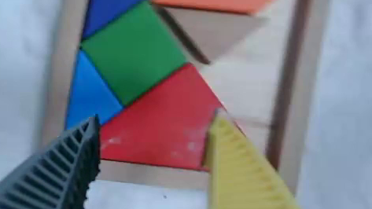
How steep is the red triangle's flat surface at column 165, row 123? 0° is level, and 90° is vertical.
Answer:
2 degrees
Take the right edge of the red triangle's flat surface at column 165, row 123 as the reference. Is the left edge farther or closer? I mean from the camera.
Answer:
closer
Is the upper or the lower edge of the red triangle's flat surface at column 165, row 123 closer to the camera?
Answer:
upper
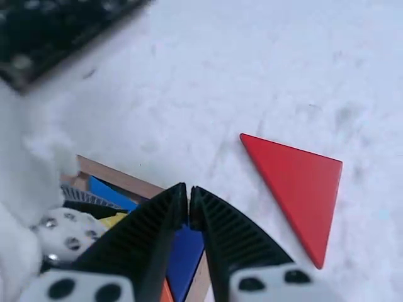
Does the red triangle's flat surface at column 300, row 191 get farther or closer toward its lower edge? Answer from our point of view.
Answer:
closer
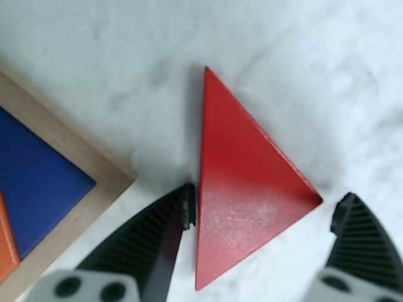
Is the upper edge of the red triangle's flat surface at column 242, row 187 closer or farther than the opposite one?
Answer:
closer
